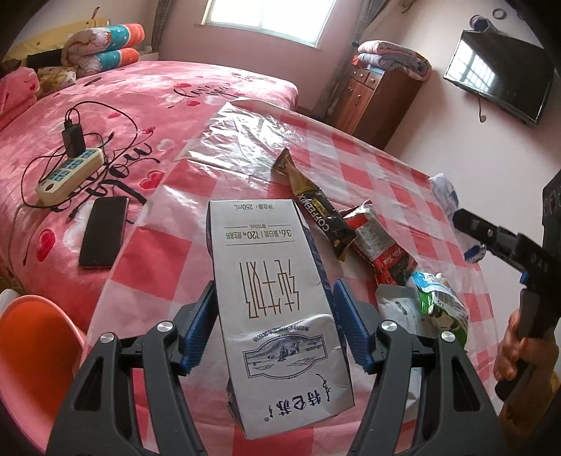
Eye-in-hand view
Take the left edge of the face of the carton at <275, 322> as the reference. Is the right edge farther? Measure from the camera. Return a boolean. True
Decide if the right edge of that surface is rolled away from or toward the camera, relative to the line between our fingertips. Away
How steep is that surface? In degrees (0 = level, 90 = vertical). 6°
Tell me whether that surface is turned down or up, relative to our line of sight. Up
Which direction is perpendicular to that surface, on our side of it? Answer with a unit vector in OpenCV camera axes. (0.21, -0.60, -0.78)
